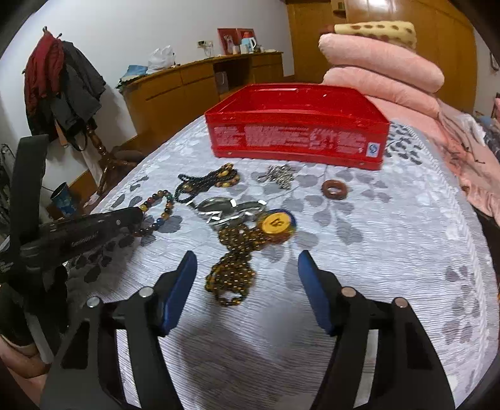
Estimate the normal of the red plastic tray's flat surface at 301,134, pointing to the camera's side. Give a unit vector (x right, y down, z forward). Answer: [-0.28, 0.68, -0.67]
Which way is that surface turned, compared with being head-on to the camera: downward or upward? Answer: Downward
